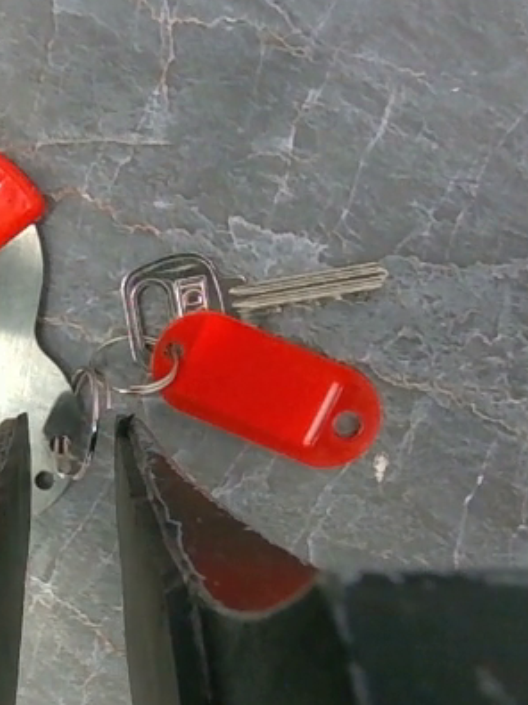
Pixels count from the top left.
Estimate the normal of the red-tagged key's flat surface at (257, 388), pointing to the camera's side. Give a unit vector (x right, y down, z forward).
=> x=0.17, y=0.11, z=-0.98
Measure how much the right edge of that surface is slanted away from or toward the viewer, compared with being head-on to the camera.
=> 9° away
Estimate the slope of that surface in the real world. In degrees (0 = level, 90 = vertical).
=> 2°
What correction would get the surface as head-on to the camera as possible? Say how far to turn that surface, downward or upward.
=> Turn it 9° up
